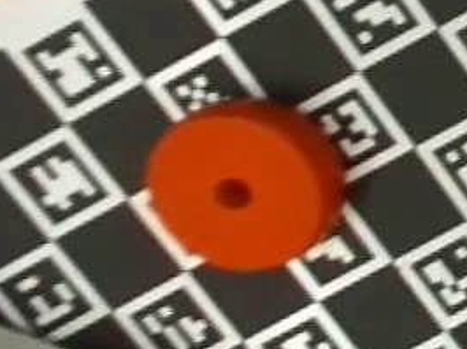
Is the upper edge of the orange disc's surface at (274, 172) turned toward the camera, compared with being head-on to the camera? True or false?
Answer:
True.
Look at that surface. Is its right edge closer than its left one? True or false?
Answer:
True.
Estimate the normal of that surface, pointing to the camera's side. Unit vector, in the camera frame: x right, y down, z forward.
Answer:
x=-0.47, y=0.39, z=-0.79
